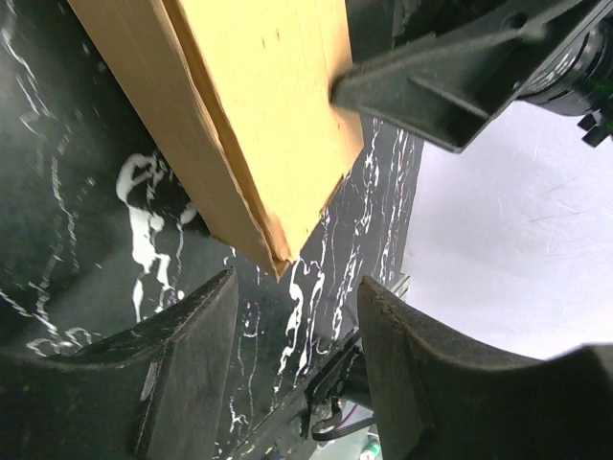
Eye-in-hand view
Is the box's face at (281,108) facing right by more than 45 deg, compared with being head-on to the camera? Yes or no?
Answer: Yes
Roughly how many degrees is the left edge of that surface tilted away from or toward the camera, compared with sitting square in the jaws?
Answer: Toward by 59 deg
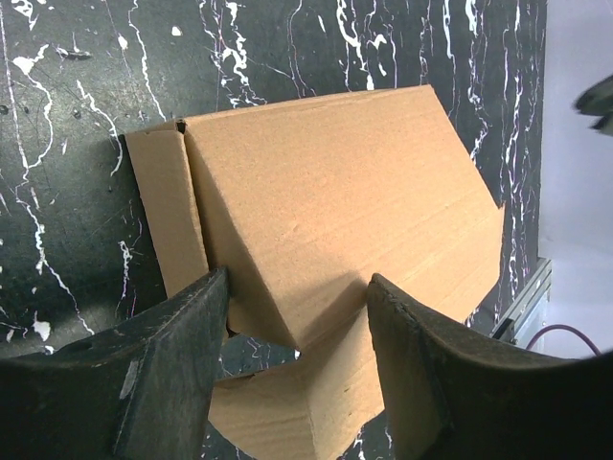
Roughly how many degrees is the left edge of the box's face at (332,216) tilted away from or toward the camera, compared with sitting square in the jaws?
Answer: Toward by 33 deg
